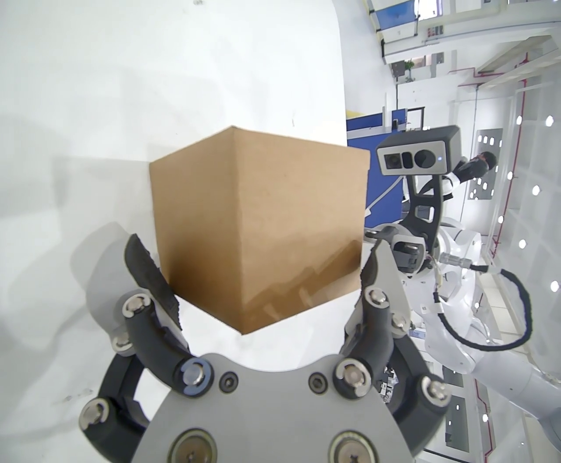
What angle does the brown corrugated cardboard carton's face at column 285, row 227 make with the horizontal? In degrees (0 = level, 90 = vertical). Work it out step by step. Normal (right, down, forward): x=0.59, y=0.13, z=-0.80
Up: x=0.86, y=0.01, z=-0.52
Result: 23 degrees.
